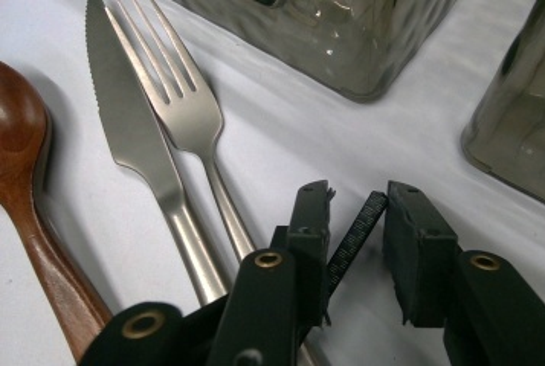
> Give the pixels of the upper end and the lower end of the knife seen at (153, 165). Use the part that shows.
(74, 2) and (218, 297)
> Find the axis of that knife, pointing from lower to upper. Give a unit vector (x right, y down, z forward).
[-0.48, -0.78, 0.40]
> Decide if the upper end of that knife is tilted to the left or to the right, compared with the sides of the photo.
Left
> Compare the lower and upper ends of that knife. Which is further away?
Upper
